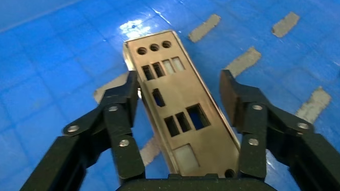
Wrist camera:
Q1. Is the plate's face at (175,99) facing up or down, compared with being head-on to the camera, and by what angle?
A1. 28° up

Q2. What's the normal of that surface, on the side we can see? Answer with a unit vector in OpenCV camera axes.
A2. x=0.07, y=-0.48, z=-0.88

